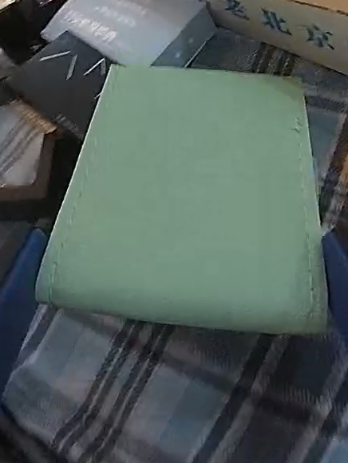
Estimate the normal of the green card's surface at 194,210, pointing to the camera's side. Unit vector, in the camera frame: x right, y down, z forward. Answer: x=-0.01, y=-0.55, z=-0.84
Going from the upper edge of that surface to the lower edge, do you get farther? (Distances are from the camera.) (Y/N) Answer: N
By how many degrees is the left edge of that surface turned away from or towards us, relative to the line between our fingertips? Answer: 0°
